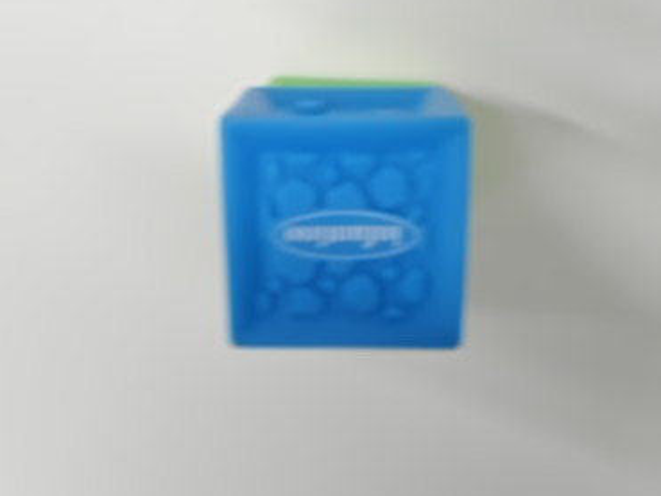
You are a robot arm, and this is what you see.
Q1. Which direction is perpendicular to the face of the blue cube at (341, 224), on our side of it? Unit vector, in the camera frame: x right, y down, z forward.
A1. [0.00, 0.29, -0.96]

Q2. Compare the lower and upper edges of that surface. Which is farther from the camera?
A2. the lower edge

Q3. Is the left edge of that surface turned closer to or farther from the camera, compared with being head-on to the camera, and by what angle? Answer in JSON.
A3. {"direction": "closer", "degrees": 1}

